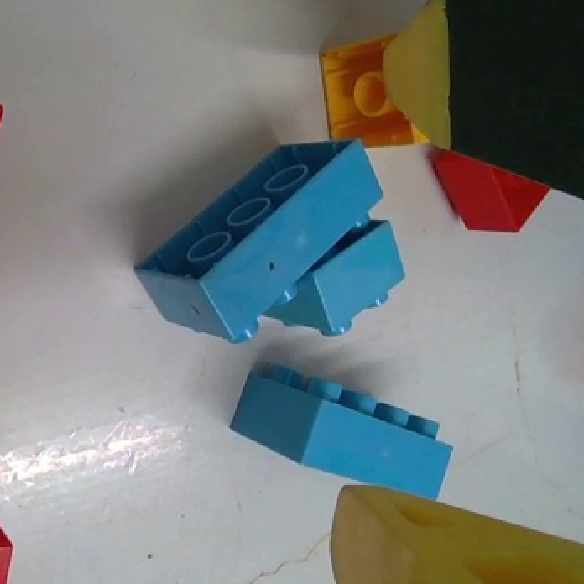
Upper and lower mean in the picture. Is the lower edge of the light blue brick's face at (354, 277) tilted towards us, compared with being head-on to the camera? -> No
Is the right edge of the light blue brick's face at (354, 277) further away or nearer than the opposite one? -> Further away
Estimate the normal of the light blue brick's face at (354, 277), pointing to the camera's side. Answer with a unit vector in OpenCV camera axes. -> (0.68, 0.15, -0.72)
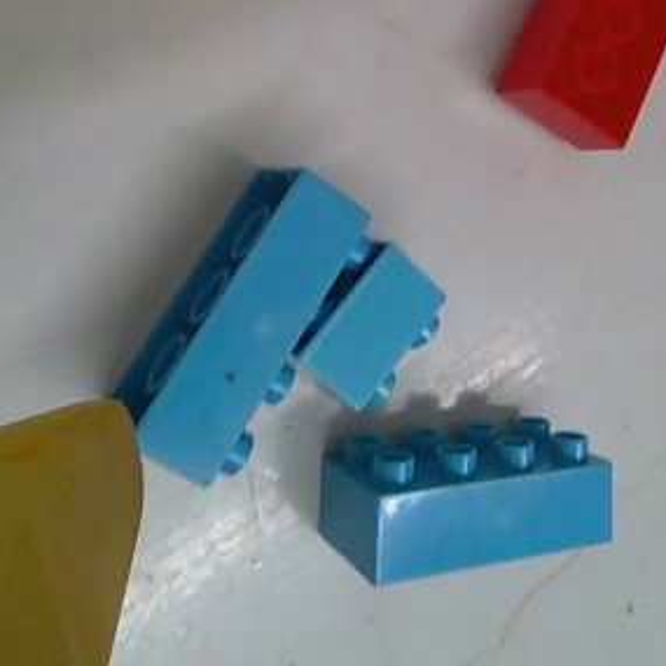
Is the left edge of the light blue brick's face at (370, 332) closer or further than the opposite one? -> Closer
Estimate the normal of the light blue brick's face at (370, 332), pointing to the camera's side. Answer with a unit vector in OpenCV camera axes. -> (0.38, 0.16, -0.91)
